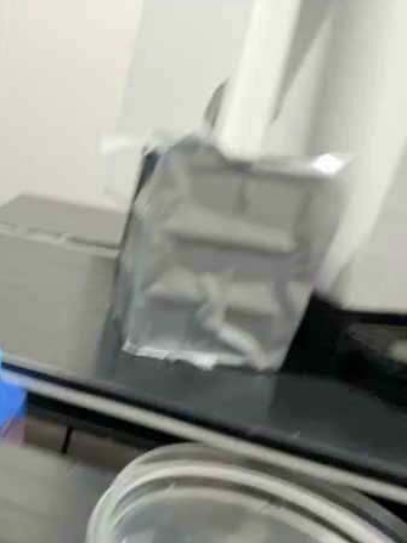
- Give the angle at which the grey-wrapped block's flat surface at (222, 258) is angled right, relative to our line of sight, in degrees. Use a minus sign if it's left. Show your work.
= Normal (right, down, forward): x=0.23, y=0.28, z=-0.93
Result: 16
